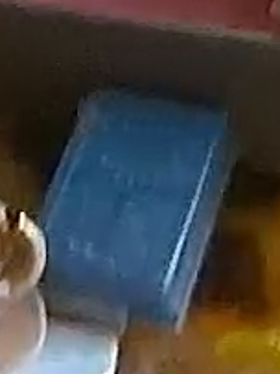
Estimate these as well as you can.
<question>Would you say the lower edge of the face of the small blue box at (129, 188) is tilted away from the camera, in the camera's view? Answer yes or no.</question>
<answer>No.</answer>
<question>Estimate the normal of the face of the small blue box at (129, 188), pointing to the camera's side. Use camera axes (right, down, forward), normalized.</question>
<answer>(-0.04, -0.52, -0.86)</answer>
